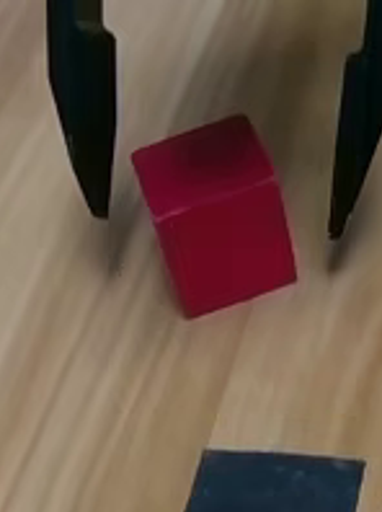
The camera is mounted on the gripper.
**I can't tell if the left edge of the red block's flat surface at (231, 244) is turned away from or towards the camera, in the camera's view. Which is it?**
towards

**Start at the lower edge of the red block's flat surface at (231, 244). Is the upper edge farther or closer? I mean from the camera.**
closer

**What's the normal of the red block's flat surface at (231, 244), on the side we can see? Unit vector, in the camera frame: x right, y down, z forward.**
x=0.20, y=0.47, z=-0.86

